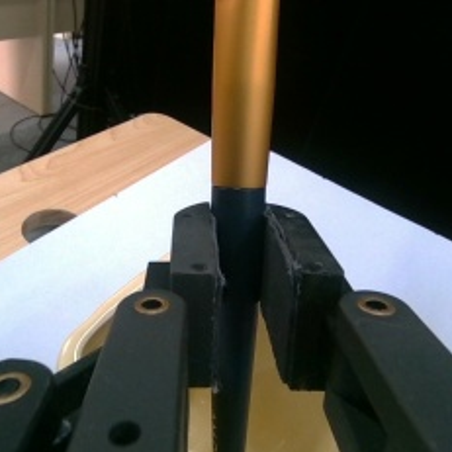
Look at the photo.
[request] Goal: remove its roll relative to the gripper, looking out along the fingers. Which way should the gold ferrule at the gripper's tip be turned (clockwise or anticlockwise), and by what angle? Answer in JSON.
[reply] {"turn": "none", "degrees": 0}
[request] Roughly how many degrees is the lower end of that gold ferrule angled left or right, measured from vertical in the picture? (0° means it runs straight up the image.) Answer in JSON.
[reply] {"direction": "left", "degrees": 2}
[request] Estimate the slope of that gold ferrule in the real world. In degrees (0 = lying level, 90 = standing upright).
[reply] 67 deg.
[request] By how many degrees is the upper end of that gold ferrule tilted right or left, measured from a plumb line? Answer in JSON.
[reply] {"direction": "left", "degrees": 16}
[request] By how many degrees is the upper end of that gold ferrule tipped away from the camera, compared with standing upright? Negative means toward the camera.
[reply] 18
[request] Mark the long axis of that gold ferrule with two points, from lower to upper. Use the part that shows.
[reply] (240,187) and (248,0)
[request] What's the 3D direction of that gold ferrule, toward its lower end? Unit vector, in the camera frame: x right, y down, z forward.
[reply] x=-0.03, y=0.95, z=0.32
